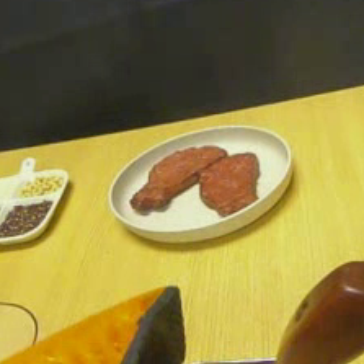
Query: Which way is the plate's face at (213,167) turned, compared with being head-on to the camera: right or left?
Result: left
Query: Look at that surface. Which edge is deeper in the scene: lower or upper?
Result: upper
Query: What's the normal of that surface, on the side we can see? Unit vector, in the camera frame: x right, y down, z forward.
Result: [-0.35, -0.77, -0.54]
